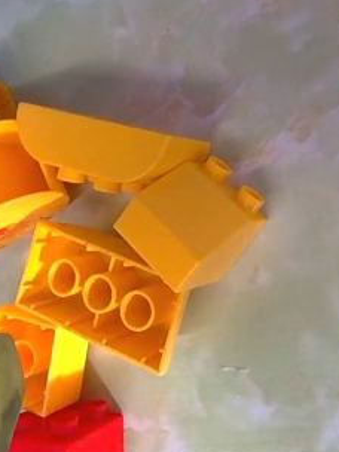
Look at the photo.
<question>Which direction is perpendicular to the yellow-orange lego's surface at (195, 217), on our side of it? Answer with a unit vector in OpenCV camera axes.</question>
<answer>x=0.10, y=-0.47, z=-0.88</answer>
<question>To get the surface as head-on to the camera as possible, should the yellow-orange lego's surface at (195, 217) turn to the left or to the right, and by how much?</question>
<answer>turn it 9° left</answer>
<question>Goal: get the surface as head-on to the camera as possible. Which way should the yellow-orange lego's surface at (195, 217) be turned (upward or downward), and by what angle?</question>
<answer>turn it 29° down</answer>
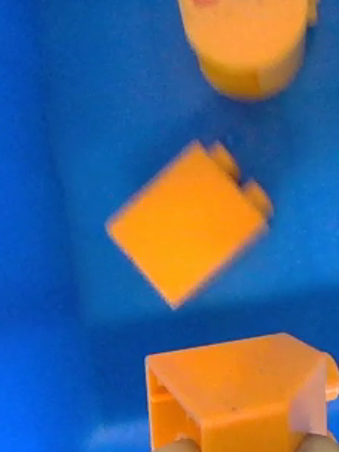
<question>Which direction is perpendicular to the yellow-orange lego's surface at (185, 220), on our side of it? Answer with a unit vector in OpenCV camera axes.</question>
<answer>x=-0.19, y=-0.05, z=-0.98</answer>
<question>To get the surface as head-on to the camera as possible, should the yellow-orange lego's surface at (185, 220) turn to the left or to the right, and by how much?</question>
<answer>turn it 10° right</answer>
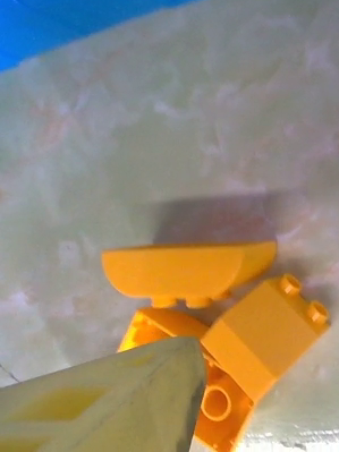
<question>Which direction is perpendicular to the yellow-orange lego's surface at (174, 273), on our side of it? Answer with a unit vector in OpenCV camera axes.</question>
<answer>x=-0.60, y=0.03, z=-0.80</answer>
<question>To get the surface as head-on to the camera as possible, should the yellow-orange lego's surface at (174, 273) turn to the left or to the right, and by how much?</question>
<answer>turn it 36° right</answer>
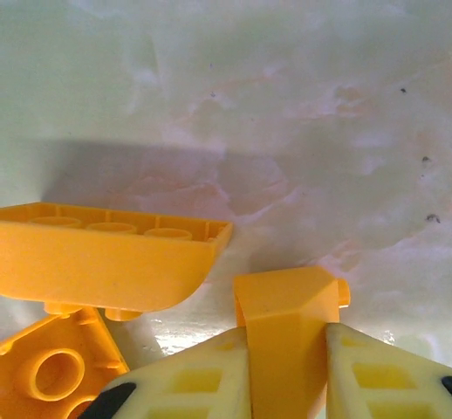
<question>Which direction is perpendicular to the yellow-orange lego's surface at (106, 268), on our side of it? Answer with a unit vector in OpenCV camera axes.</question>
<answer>x=-0.16, y=0.14, z=-0.98</answer>
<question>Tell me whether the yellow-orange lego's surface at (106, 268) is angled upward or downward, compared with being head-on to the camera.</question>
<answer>down</answer>
